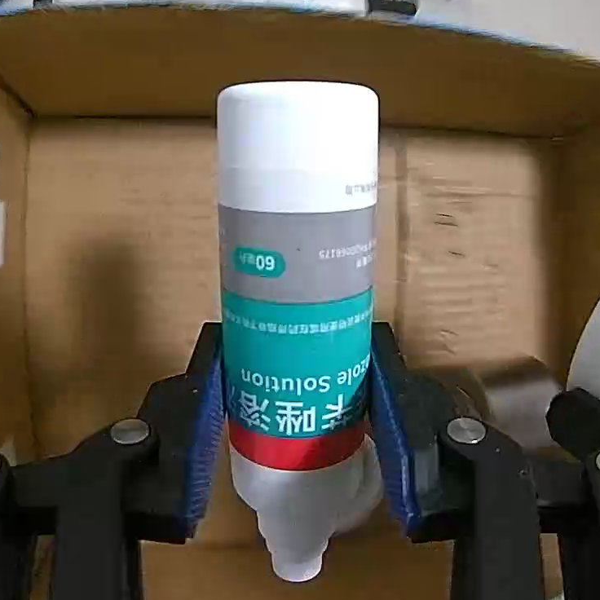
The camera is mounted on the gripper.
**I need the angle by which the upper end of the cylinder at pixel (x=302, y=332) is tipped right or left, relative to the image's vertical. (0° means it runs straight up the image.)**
0°

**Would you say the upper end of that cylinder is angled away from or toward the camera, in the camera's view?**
toward the camera

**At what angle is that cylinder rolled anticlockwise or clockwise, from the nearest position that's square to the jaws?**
1° anticlockwise

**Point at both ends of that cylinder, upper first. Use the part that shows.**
(x=302, y=81) and (x=300, y=580)

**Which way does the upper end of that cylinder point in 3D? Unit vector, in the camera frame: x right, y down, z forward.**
x=0.00, y=-0.93, z=-0.36

